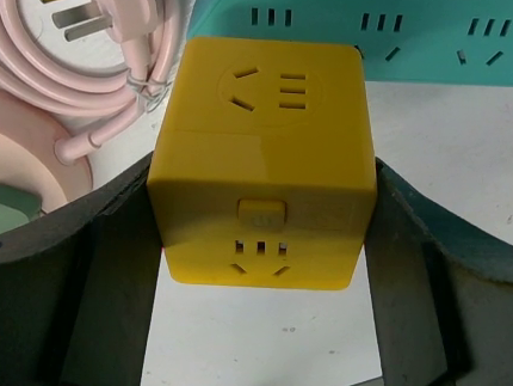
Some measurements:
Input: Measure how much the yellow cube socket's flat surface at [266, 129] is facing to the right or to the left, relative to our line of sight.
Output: 2 degrees to the right
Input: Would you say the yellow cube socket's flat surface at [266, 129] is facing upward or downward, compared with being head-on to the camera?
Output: Upward
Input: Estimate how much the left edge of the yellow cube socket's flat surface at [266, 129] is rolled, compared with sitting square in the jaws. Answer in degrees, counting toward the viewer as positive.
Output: 3
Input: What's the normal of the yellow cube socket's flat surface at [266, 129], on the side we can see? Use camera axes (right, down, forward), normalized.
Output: (0.00, -0.56, -0.83)
